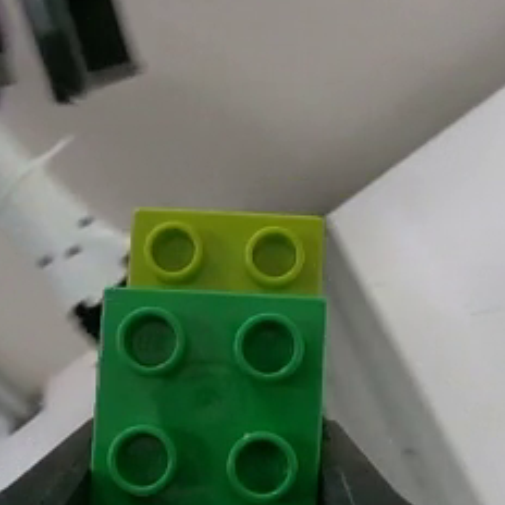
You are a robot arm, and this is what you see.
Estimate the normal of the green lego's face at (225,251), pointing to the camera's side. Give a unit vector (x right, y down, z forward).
(0.01, -0.30, -0.96)
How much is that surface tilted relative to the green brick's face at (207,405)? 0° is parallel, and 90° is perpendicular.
5°
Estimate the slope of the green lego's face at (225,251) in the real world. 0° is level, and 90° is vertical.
54°
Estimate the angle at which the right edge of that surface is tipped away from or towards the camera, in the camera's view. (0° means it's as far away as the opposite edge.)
towards by 2°
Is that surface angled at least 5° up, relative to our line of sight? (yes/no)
yes
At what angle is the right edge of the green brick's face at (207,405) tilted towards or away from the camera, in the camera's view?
towards by 3°
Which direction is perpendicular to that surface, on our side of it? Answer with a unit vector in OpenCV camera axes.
(-0.01, -0.22, -0.98)
